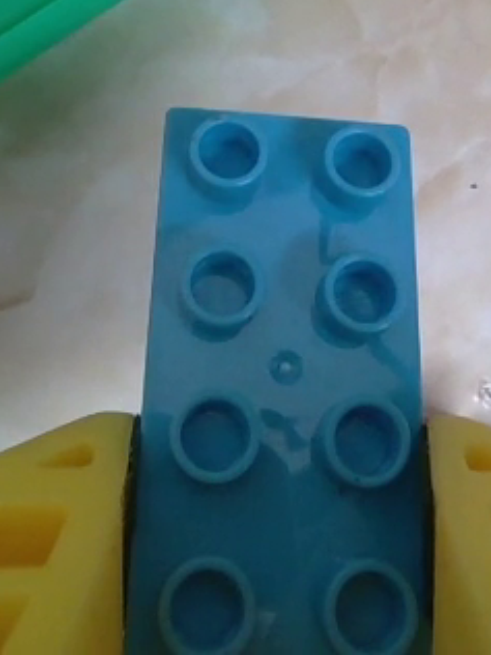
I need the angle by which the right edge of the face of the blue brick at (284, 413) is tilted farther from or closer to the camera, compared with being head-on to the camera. Farther from the camera by 6°.
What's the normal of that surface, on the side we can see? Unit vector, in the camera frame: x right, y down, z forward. x=0.05, y=-0.22, z=-0.97
